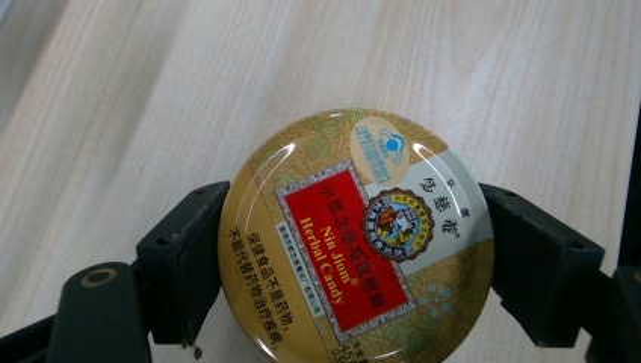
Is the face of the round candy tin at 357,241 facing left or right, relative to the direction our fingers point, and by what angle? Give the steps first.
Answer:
Normal (right, down, forward): (0.01, -0.13, -0.99)
Fingers: (0.00, -0.30, 0.95)
Result: 0°
